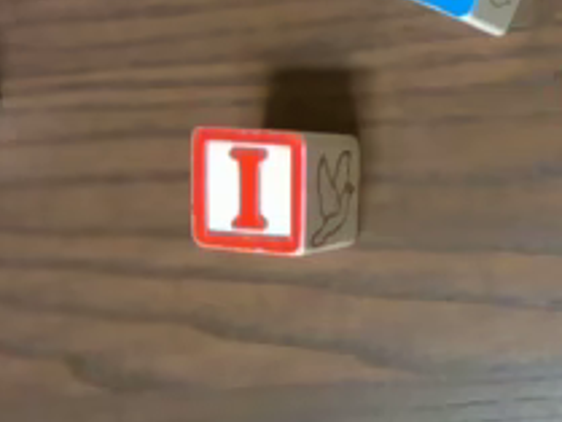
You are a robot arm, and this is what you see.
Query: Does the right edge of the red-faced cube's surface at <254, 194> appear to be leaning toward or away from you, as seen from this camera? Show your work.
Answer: Normal (right, down, forward): [-0.49, 0.06, -0.87]
Result: Toward.
